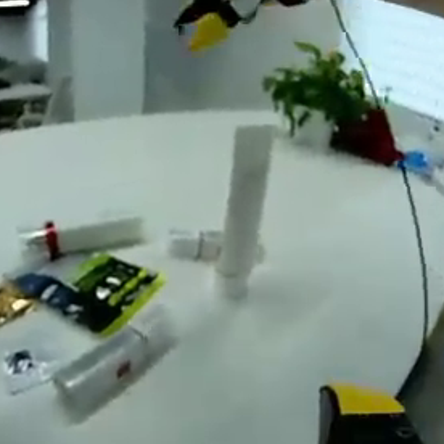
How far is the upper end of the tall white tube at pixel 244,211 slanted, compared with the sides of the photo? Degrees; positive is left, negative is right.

-8

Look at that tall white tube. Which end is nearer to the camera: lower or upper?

upper

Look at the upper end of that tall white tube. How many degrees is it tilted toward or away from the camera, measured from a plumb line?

2 degrees away

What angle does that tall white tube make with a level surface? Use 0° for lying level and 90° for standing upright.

88 degrees

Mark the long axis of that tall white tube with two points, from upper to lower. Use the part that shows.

254,124 and 229,297

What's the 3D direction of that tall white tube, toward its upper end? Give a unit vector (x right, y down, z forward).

[0.12, -0.90, -0.43]

